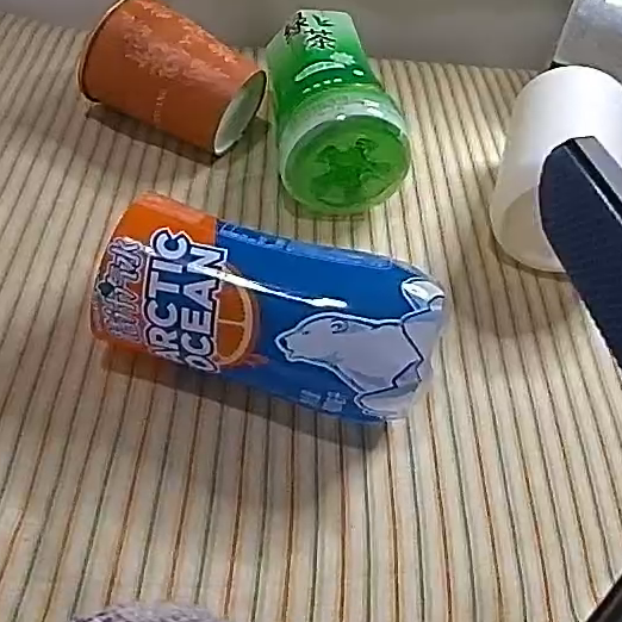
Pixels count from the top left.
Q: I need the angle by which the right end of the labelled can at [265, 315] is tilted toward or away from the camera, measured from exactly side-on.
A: 7° toward the camera
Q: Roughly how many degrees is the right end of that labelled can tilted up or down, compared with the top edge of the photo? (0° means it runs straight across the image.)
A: 17° down
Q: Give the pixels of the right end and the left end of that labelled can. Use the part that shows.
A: [434, 360] and [99, 257]
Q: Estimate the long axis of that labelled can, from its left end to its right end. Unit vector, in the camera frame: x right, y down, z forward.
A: [0.95, 0.30, -0.05]
